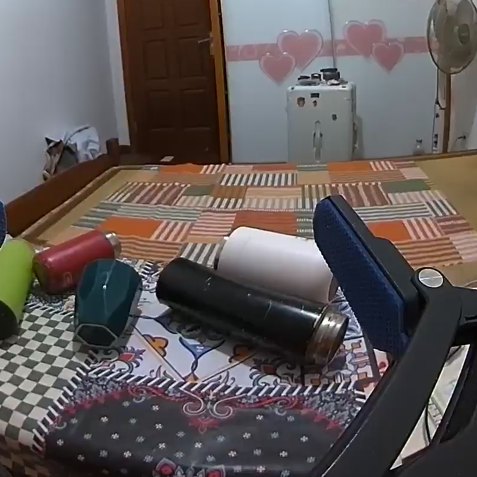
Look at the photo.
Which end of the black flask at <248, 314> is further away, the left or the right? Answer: left
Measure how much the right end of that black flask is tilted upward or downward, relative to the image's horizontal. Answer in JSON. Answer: {"direction": "down", "degrees": 21}
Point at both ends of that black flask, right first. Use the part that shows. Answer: <340, 346> and <158, 274>
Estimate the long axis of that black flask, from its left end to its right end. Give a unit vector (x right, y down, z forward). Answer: x=0.83, y=0.27, z=-0.49
